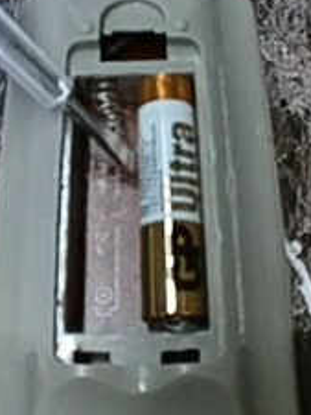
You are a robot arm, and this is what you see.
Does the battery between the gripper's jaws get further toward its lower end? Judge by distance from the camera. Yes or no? no
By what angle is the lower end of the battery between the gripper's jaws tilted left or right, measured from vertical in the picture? 2° right
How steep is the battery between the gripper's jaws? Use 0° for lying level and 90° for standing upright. 7°
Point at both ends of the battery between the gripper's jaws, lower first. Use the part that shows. (175,332) and (164,74)
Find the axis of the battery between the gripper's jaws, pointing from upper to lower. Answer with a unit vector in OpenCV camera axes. [0.03, 0.94, -0.34]
